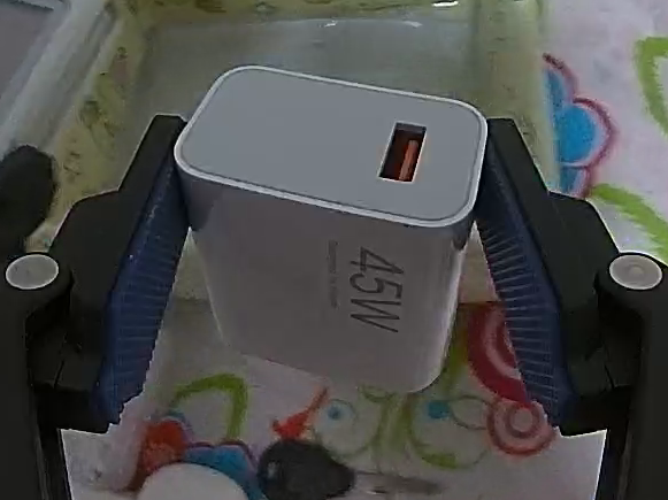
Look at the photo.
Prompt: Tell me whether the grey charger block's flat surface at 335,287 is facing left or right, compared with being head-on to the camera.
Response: left

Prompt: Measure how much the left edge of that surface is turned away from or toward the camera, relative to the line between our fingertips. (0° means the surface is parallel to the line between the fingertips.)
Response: 14° away from the camera

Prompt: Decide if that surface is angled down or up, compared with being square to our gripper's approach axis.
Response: down

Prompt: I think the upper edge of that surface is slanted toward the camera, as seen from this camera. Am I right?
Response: yes

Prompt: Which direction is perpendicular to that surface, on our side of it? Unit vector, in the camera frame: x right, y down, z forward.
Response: [-0.24, 0.82, -0.52]

